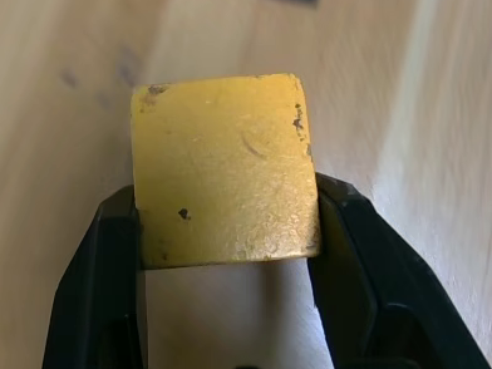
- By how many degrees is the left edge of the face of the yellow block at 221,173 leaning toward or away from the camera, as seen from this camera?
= toward by 1°
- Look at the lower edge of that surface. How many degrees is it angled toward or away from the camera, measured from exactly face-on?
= toward by 8°
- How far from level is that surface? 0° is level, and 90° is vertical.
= 3°
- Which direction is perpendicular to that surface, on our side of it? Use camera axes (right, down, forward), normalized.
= x=0.07, y=-0.13, z=-0.99
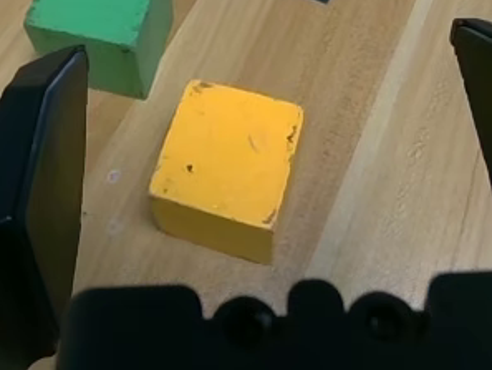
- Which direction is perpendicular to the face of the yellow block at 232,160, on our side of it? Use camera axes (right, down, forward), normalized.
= x=0.02, y=-0.32, z=-0.95
